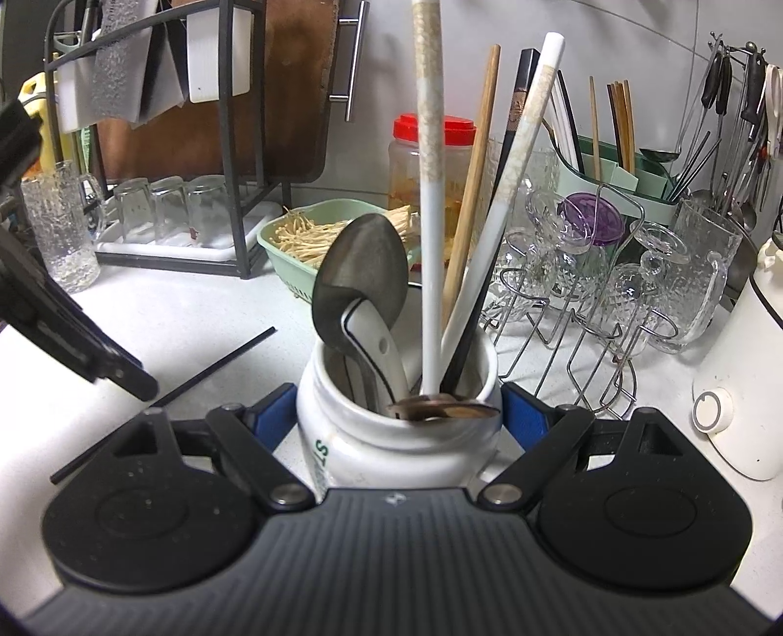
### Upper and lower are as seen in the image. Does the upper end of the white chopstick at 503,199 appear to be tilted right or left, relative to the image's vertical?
Right.

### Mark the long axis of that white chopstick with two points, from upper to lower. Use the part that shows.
554,32 and 440,366

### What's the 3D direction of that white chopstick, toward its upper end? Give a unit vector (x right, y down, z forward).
[0.31, -0.90, -0.30]

